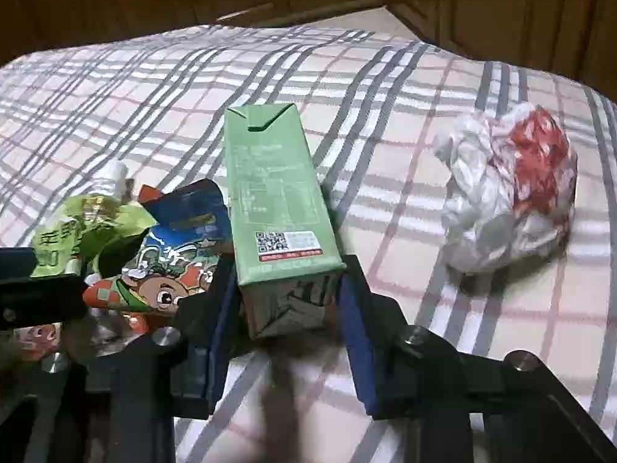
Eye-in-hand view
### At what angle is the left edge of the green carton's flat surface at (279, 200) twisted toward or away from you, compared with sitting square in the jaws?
away by 5°

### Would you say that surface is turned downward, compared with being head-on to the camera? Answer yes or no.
no

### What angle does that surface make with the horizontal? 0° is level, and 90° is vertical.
8°

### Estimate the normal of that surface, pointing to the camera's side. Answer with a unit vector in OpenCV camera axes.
[-0.02, -0.57, -0.82]

